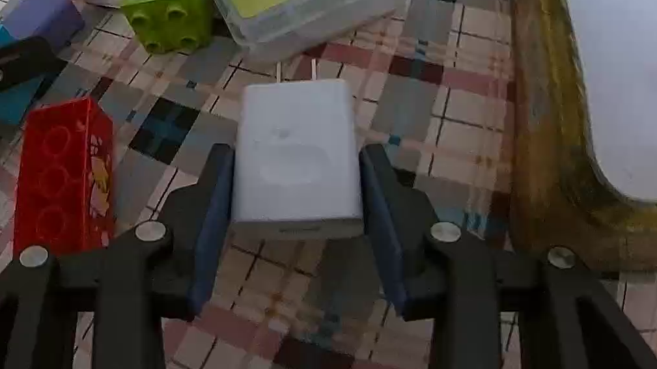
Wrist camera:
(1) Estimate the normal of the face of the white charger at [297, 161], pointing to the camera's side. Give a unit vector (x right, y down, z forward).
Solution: [-0.01, -0.39, -0.92]
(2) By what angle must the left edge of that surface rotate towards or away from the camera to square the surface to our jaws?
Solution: Turn it towards the camera by 5 degrees
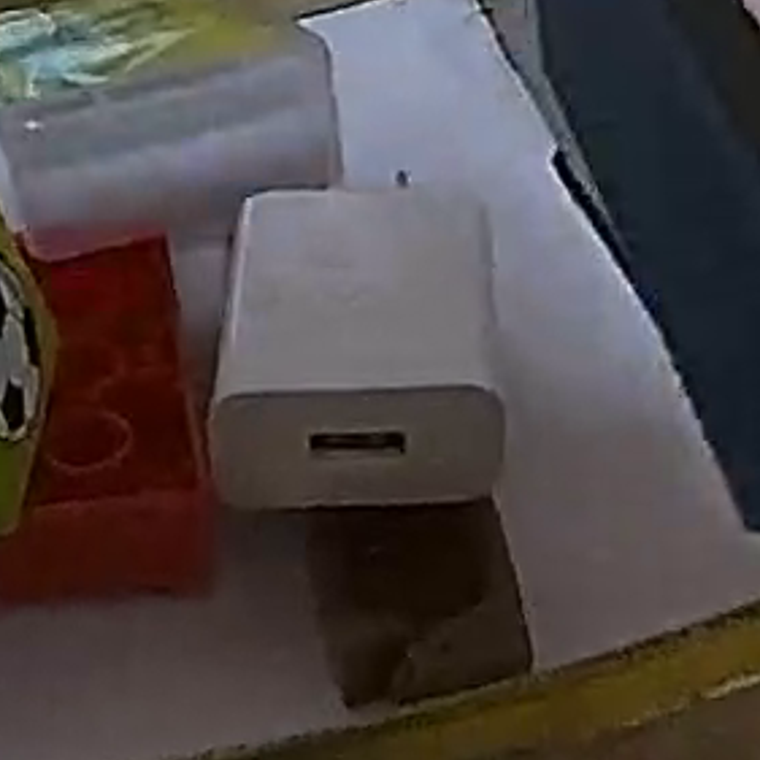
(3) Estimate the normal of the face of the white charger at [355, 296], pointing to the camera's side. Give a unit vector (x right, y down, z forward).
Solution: [0.00, -0.73, -0.68]
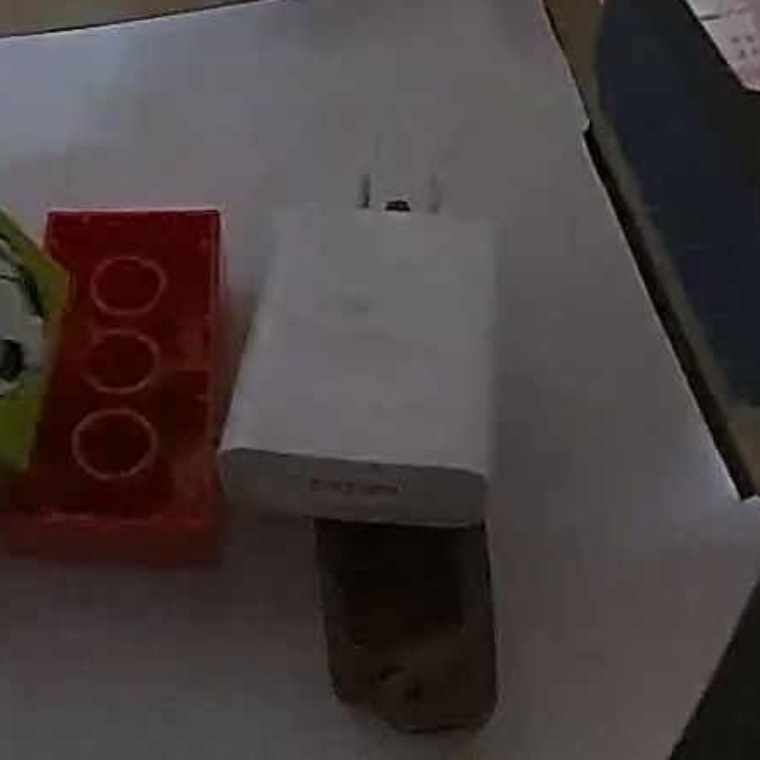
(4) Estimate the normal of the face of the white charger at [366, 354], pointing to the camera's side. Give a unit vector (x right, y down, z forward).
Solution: [0.00, -0.51, -0.86]
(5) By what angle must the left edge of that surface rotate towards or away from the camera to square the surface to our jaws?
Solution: Turn it towards the camera by 4 degrees
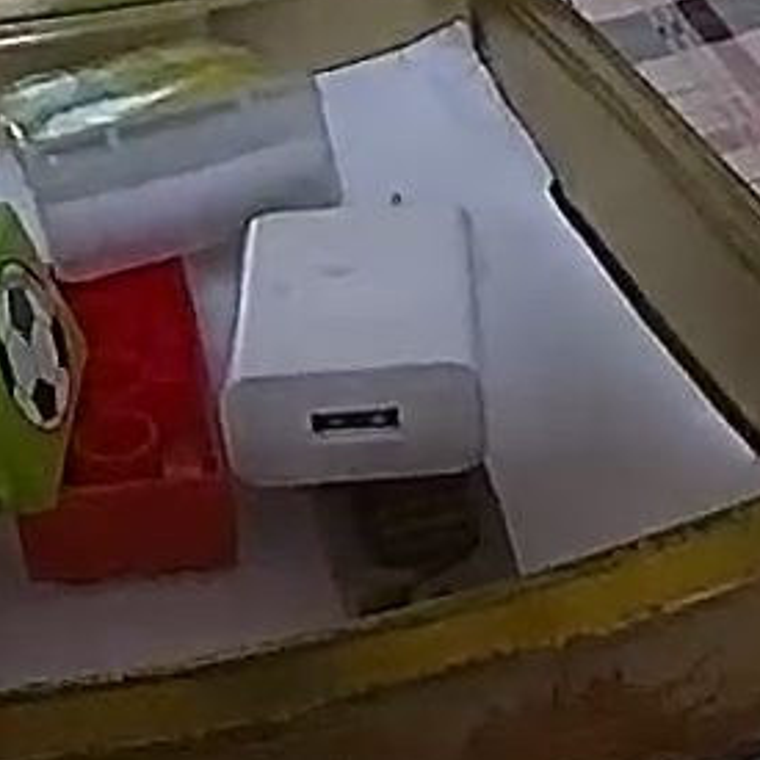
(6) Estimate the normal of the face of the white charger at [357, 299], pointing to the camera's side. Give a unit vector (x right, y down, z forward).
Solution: [-0.07, -0.78, -0.62]
